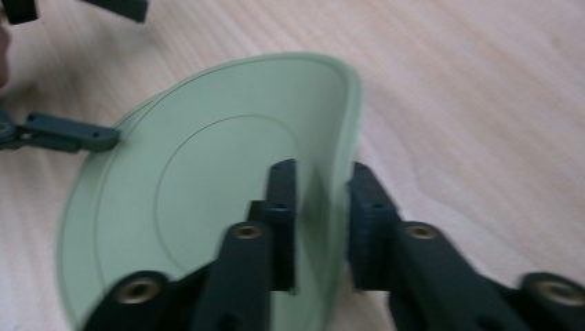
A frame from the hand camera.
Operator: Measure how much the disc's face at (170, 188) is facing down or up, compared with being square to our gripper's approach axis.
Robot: Up by 36 degrees
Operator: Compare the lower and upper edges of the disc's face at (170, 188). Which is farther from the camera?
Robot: The upper edge
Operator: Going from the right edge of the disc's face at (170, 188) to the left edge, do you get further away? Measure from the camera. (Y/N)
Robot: Y
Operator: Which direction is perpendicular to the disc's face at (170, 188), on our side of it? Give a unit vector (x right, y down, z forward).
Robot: (-0.17, -0.31, -0.94)
